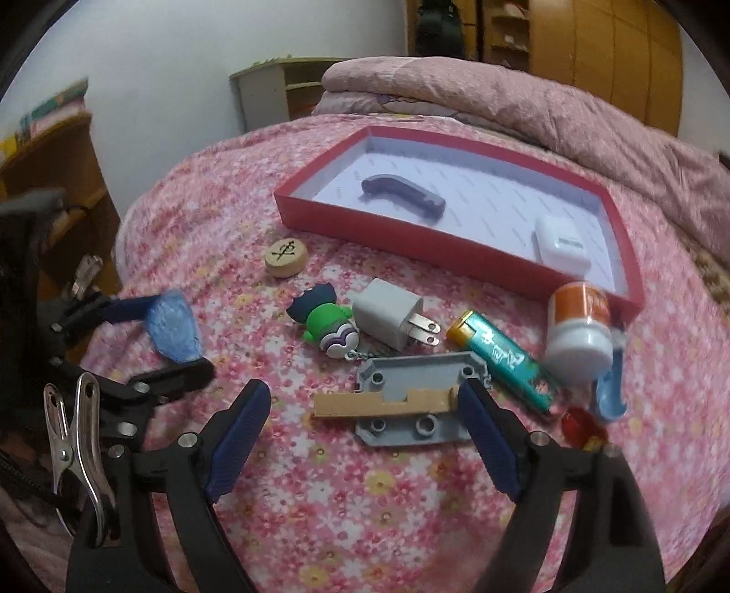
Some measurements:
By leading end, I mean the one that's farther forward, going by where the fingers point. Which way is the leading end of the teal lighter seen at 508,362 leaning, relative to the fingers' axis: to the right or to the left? Left
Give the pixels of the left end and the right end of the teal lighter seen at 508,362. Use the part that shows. 457,318 and 556,408
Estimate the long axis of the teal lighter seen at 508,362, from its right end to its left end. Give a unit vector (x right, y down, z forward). x=-0.64, y=-0.59, z=0.49
